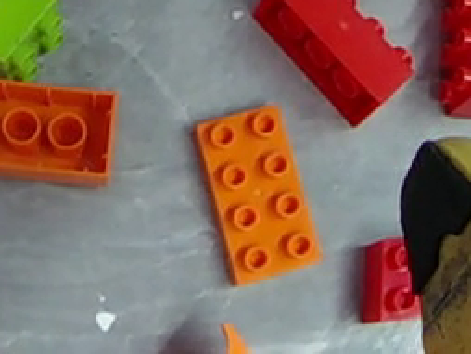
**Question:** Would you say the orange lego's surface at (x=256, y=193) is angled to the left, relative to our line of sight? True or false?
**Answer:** False.

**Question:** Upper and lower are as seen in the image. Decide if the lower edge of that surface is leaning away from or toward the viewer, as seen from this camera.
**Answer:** Toward the viewer.

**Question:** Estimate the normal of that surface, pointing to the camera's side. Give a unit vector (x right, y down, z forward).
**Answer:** (0.13, -0.19, -0.97)

